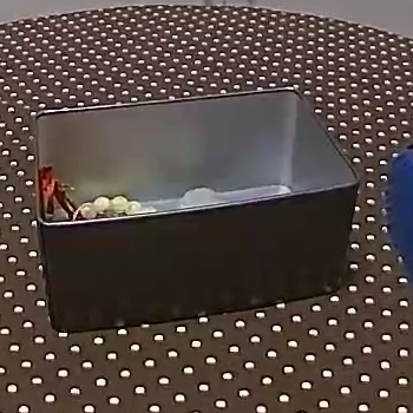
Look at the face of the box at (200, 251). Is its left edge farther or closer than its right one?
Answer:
Closer
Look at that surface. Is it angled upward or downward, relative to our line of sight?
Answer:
Downward
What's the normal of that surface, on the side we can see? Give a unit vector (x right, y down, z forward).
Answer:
[0.24, 0.60, -0.76]
